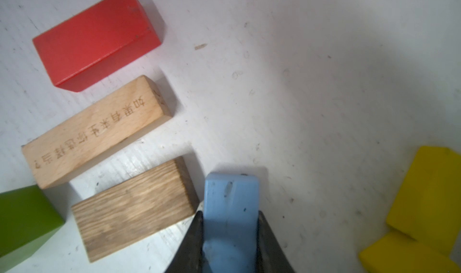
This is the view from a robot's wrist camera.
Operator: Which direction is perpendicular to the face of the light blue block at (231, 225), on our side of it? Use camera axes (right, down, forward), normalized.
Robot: x=0.02, y=-0.06, z=-1.00
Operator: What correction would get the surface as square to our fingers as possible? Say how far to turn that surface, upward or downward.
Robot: turn it 33° down
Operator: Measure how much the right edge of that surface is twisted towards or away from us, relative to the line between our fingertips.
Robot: 1° away
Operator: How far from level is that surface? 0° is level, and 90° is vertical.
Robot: 4°
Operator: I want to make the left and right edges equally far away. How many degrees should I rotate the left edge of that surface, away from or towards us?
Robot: turn it 1° away from us
